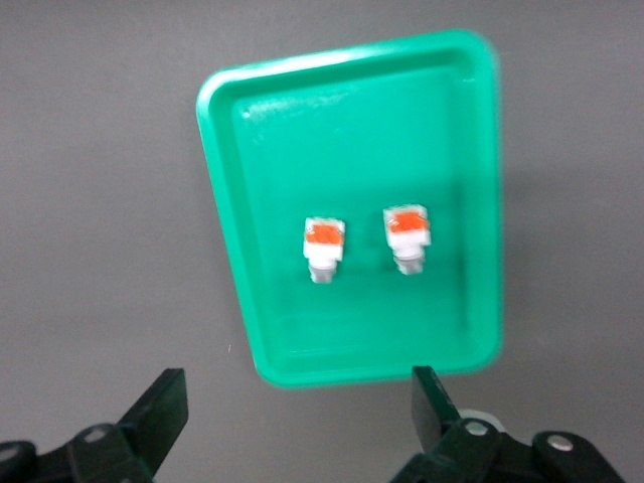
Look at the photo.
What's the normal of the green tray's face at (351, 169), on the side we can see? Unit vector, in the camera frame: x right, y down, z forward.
x=-0.06, y=0.29, z=-0.96
